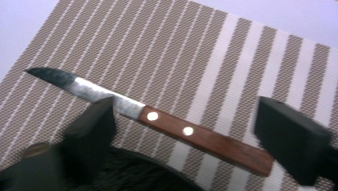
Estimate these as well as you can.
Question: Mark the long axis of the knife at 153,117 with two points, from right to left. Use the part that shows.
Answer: 271,167 and 29,64

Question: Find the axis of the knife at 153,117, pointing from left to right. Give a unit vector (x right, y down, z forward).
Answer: (0.91, 0.35, -0.20)

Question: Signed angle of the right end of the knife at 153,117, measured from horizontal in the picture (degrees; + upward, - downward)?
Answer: -23

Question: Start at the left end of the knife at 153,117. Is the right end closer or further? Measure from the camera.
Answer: closer

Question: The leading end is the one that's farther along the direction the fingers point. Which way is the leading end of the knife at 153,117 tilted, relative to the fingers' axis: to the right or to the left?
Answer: to the left

